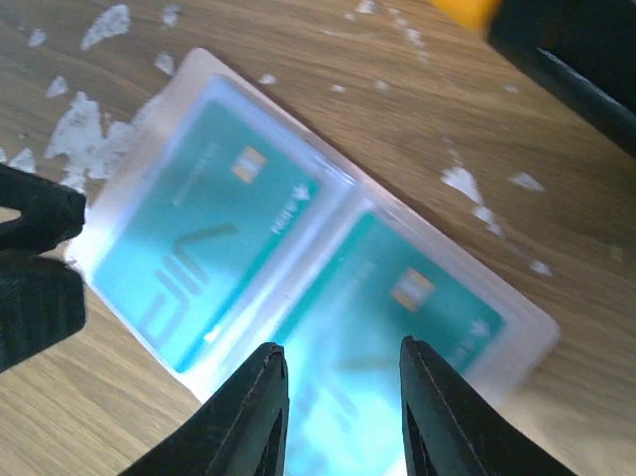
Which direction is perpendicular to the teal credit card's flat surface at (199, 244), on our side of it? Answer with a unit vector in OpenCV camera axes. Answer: (-0.39, -0.06, -0.92)
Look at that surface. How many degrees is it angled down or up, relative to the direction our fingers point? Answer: 32° up
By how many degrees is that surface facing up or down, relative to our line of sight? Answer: 4° up
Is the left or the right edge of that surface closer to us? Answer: the right edge
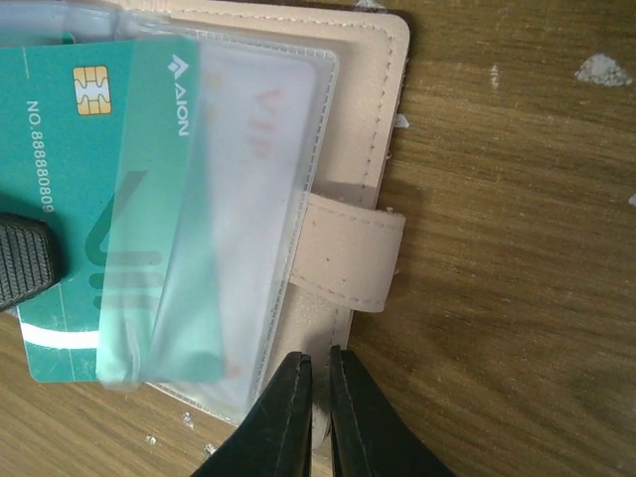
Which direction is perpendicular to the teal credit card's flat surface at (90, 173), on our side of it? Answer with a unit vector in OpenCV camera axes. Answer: (-0.01, 0.15, -0.99)
